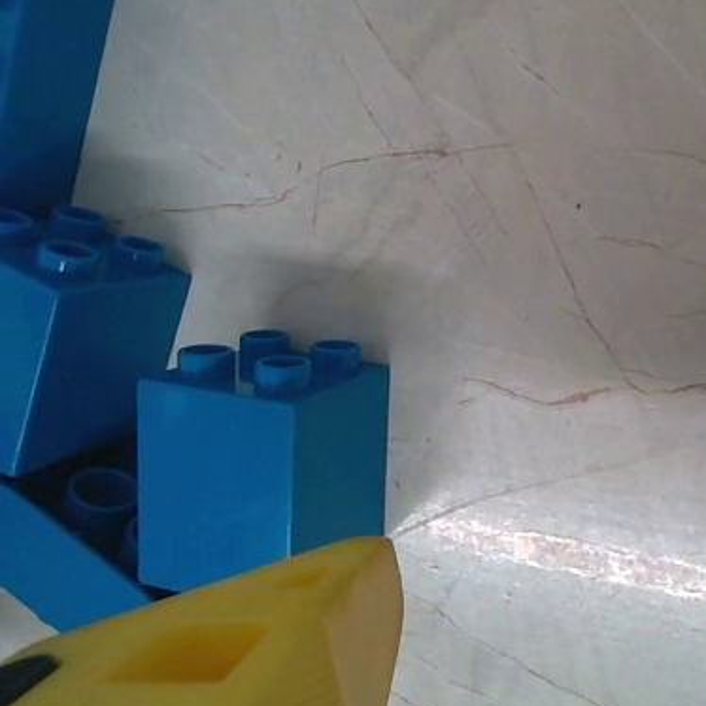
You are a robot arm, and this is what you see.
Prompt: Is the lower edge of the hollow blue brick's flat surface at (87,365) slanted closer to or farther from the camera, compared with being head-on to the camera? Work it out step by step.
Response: Normal (right, down, forward): (0.81, 0.40, -0.42)
Result: farther

